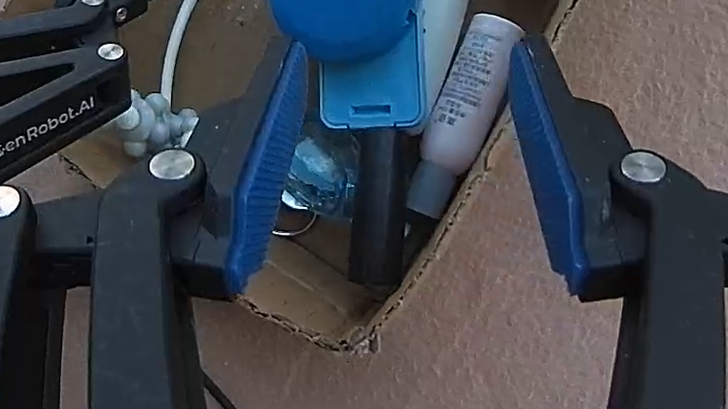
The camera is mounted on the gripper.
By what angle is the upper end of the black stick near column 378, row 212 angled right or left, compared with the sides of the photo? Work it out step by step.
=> Ends: upper column 381, row 128; lower column 375, row 296
Result: 2 degrees right
